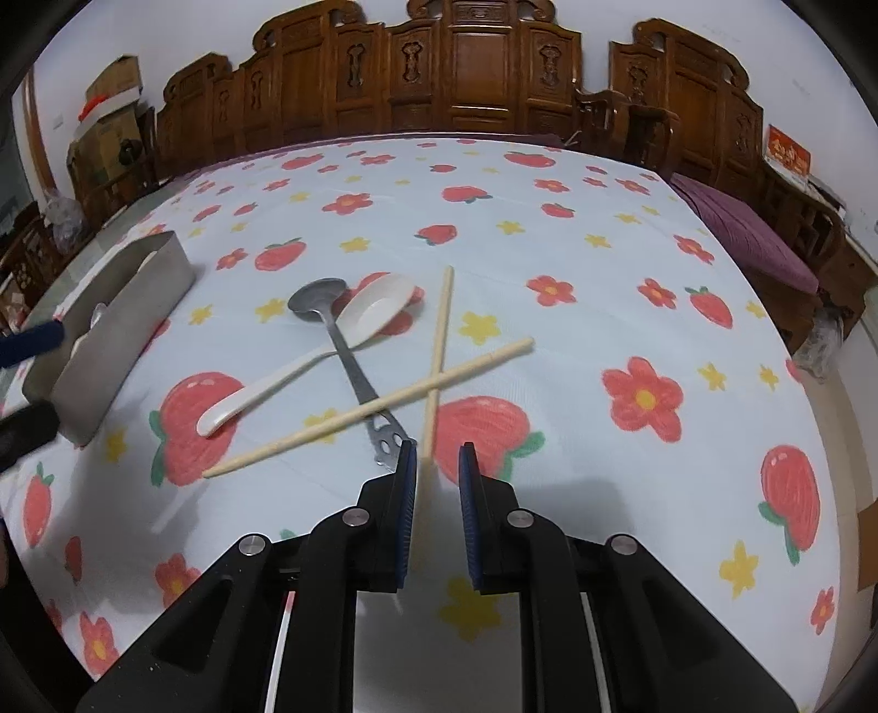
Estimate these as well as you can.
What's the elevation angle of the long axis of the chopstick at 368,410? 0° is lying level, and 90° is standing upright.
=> 0°
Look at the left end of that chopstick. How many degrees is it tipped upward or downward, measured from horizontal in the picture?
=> downward by 22°
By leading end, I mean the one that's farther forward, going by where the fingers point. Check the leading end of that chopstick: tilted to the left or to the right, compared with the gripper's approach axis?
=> to the right
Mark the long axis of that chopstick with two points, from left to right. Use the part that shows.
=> 203,476 and 534,340
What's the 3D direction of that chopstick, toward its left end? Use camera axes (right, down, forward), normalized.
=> (-0.90, 0.36, -0.27)
